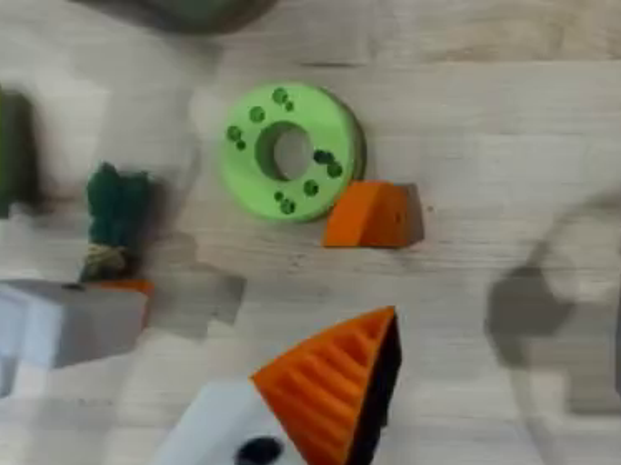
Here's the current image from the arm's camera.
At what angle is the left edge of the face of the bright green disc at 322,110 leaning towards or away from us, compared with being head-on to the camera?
24 degrees away from us
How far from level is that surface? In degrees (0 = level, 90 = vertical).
0 degrees
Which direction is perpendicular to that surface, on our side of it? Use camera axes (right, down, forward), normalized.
[-0.42, -0.02, -0.91]
